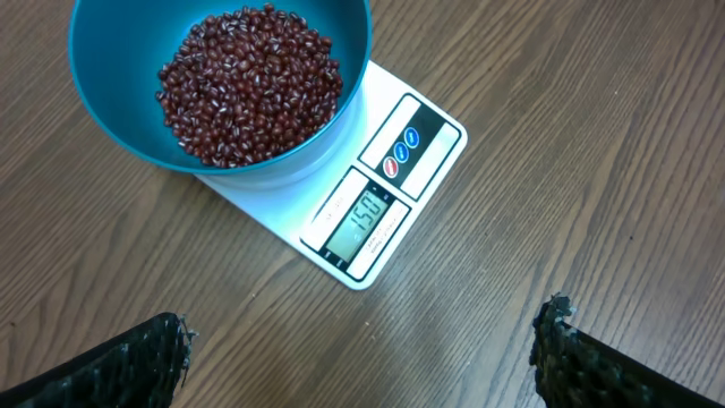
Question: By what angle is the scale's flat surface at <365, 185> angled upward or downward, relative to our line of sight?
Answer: Up by 10°.

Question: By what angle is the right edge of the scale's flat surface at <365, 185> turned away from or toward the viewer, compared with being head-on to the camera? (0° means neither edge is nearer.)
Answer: Away by 7°.

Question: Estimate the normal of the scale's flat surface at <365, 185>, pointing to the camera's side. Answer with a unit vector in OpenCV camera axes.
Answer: [0.11, -0.12, -0.99]

